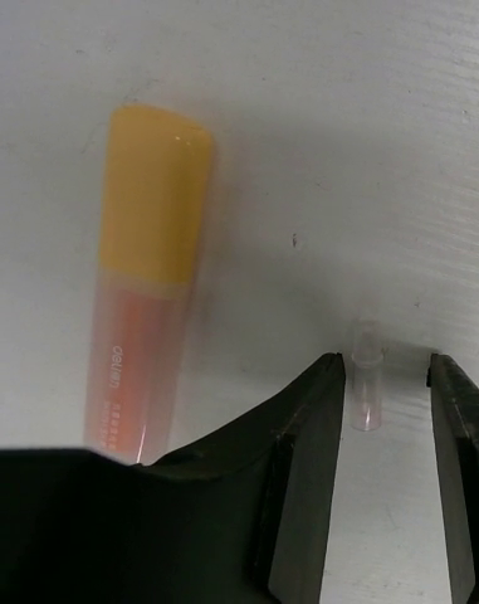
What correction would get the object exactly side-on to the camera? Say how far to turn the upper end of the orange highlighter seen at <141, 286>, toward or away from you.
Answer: Turn it away from me by 31 deg
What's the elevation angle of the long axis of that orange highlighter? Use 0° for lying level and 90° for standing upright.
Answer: 5 deg
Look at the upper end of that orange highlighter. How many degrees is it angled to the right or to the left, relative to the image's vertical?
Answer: Right by 6 deg
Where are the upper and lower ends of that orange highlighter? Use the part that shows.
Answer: <161, 109> and <122, 463>
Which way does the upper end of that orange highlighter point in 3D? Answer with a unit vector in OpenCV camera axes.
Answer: (0.17, -0.87, -0.47)
